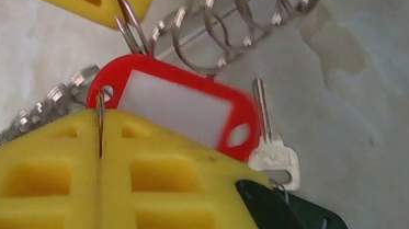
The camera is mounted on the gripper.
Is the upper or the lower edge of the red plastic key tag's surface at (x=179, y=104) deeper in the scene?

the lower edge

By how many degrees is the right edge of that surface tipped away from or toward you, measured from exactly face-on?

away from me by 28 degrees

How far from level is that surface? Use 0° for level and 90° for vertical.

32 degrees

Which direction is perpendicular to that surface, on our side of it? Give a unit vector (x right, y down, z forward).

x=0.49, y=0.31, z=-0.82

